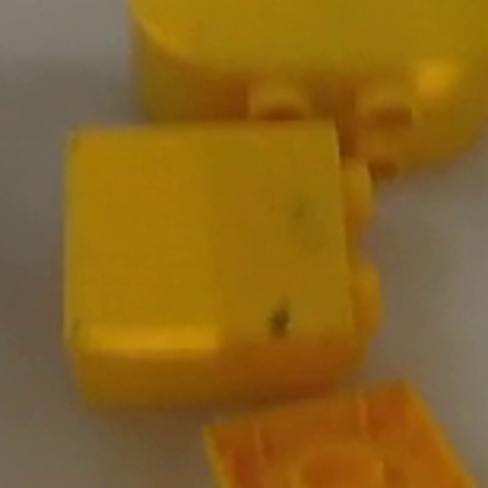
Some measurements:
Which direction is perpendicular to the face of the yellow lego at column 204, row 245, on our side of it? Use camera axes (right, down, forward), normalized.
(0.03, -0.39, -0.92)

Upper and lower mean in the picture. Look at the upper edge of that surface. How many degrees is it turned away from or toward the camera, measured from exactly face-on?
Away by 23 degrees.

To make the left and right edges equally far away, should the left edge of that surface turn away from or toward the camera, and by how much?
0 degrees.

